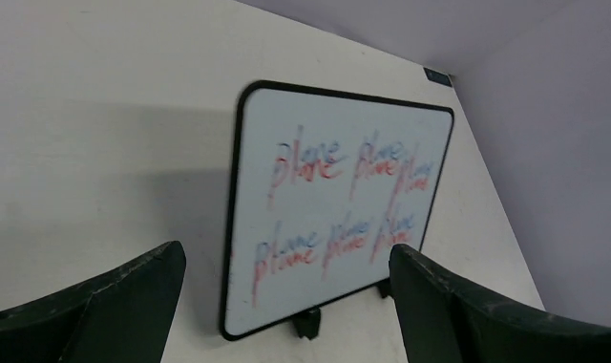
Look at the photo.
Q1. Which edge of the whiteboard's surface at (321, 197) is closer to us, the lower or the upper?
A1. the upper edge

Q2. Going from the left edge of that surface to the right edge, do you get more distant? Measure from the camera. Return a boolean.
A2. true

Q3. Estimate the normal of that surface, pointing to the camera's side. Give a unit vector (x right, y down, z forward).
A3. x=0.67, y=0.27, z=-0.69

